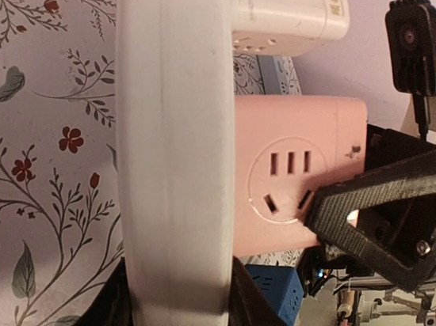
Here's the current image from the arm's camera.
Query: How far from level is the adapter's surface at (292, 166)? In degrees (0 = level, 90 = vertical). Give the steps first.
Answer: Normal (right, down, forward): (0.21, 0.14, -0.97)
Up: (0.82, -0.12, -0.56)
Result: 46 deg
